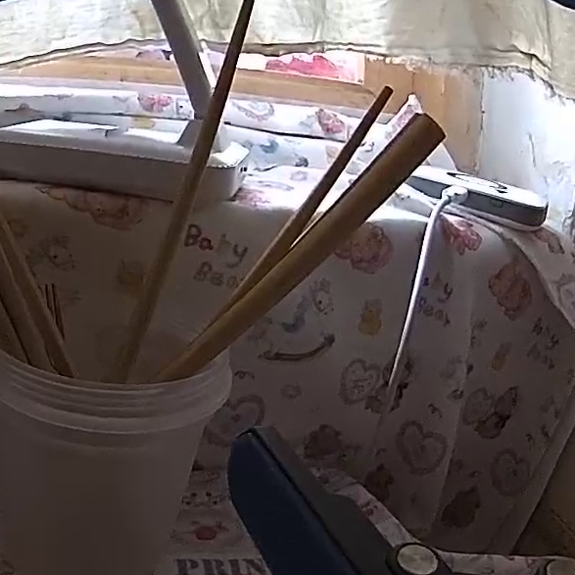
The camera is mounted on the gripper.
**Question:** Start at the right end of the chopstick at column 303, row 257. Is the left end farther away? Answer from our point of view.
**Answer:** yes

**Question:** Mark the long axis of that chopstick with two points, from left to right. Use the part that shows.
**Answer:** column 161, row 386 and column 433, row 119

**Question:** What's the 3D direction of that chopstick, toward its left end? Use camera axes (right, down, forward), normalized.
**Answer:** (-0.67, 0.59, 0.45)

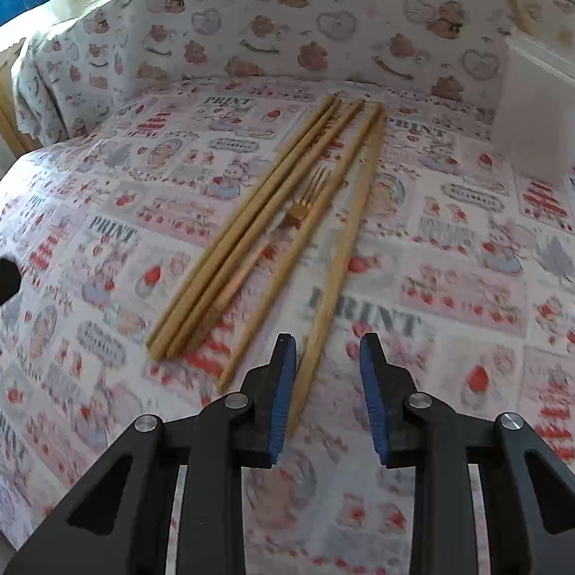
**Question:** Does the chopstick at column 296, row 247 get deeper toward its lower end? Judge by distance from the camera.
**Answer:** no

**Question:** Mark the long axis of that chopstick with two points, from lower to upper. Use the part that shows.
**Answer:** column 219, row 392 and column 380, row 105

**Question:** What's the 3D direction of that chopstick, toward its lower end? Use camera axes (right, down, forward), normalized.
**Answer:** (-0.43, 0.82, -0.37)

